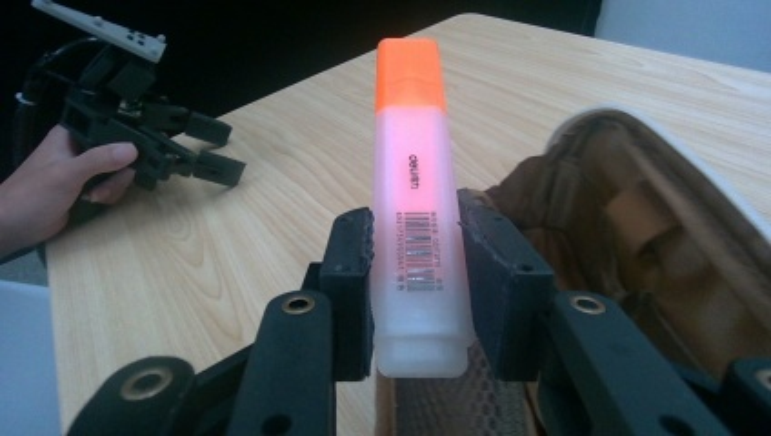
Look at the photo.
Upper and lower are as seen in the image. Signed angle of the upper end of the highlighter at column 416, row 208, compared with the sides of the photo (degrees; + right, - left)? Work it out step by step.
Ends: upper column 408, row 37; lower column 424, row 377
Result: -3

